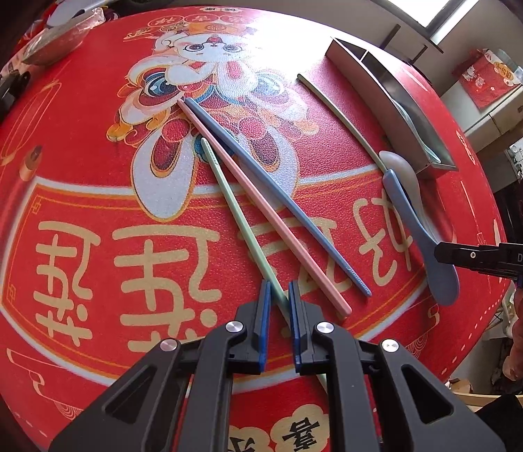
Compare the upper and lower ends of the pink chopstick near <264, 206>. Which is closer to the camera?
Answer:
The lower end
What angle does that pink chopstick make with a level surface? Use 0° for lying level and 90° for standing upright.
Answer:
1°
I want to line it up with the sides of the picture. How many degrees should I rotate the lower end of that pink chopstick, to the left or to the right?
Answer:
Turn it to the left by 38°
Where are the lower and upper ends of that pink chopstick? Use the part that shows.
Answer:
<348, 315> and <178, 100>
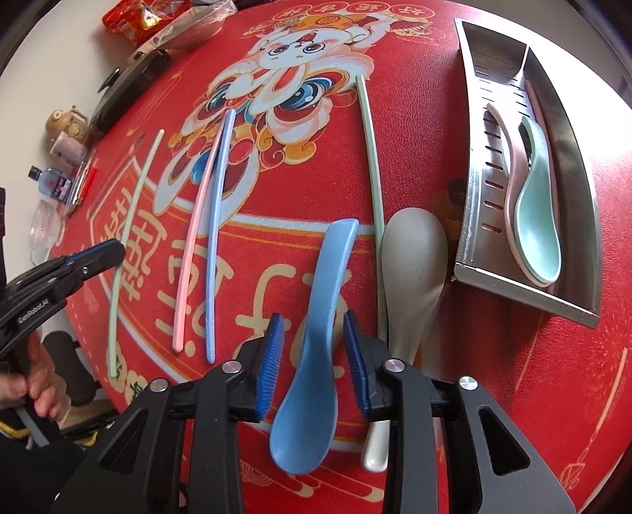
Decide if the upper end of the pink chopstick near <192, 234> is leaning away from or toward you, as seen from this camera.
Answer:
Away from me
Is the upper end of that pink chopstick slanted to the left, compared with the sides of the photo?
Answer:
No
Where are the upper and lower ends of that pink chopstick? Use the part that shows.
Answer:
<225, 119> and <178, 352>
